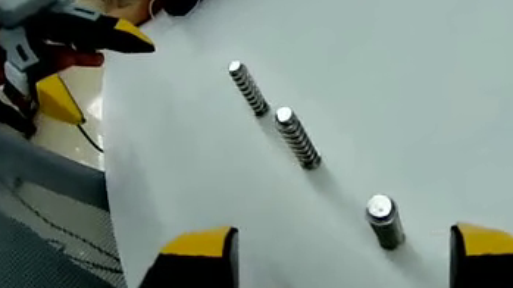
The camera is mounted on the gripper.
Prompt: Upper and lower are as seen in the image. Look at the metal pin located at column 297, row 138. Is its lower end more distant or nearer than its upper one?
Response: More distant

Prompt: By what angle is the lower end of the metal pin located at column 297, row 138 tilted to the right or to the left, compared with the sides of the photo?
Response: 31° right

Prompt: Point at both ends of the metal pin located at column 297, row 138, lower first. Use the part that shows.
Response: column 315, row 168 and column 279, row 109

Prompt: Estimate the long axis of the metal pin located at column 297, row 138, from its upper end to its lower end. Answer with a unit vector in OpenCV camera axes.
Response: [0.43, 0.56, 0.70]

